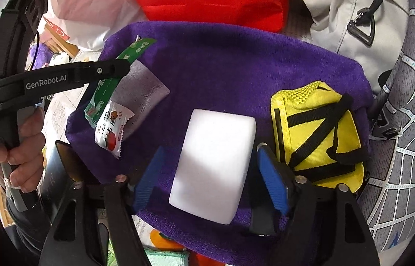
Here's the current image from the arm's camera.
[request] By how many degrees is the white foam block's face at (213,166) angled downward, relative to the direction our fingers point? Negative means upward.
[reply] -36
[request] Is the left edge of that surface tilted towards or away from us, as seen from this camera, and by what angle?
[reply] away from us by 12°
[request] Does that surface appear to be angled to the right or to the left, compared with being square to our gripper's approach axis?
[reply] to the left
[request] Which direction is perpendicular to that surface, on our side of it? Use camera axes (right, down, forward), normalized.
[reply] (-0.24, -0.19, -0.95)
